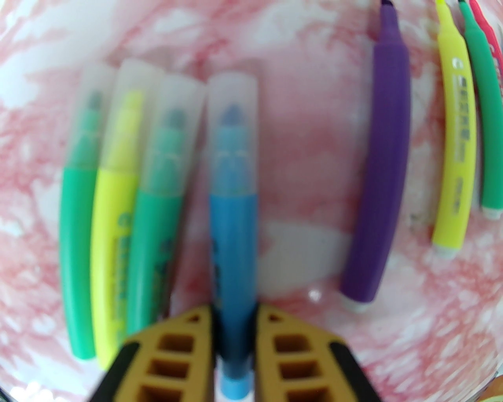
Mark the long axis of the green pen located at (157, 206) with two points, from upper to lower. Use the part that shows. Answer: (186, 76) and (144, 336)
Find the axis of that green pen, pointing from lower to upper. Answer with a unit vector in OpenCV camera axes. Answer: x=0.20, y=-0.98, z=-0.08
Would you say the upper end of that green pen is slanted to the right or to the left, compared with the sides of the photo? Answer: Right
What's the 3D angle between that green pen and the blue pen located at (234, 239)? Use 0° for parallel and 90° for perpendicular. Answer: 12 degrees
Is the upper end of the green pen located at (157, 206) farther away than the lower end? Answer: No
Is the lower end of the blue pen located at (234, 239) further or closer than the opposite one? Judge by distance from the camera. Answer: Further
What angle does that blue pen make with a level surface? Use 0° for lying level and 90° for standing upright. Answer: 3 degrees
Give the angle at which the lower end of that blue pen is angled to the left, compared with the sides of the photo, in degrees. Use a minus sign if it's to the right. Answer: -1
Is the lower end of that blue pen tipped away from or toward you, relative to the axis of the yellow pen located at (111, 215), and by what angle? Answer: Away by 2 degrees
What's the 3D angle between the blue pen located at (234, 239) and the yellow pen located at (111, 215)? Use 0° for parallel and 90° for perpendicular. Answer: 12 degrees
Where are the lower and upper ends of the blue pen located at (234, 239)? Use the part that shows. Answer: (237, 399) and (232, 72)
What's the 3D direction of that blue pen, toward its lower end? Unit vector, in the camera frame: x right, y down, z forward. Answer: x=0.01, y=0.99, z=0.13
